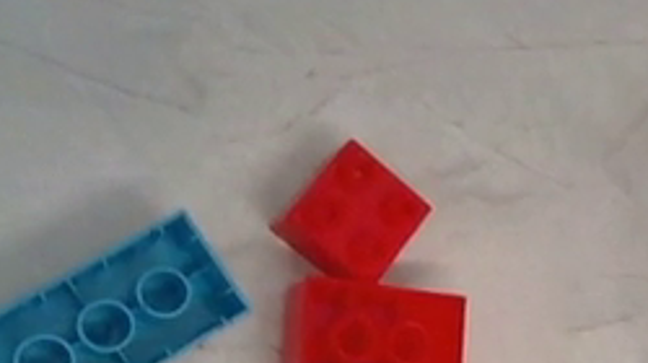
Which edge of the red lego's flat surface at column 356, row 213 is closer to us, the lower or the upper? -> Lower.
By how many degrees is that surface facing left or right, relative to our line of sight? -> Right by 18°.
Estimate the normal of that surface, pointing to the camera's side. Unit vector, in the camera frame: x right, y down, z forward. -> [0.28, -0.20, -0.94]
